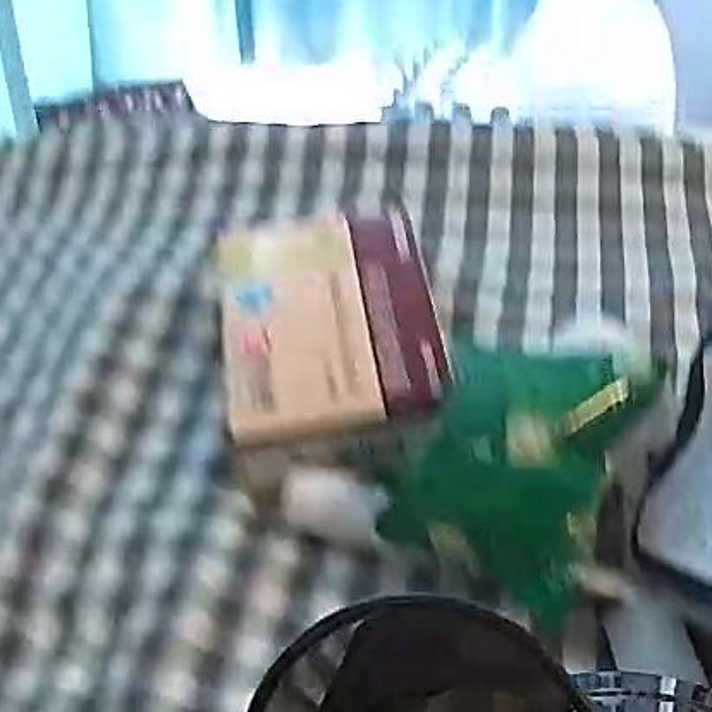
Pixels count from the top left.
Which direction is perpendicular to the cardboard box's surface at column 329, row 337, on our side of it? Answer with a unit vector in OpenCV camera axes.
[-0.09, -0.71, -0.70]
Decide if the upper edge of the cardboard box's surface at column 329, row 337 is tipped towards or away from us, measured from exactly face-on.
away from us
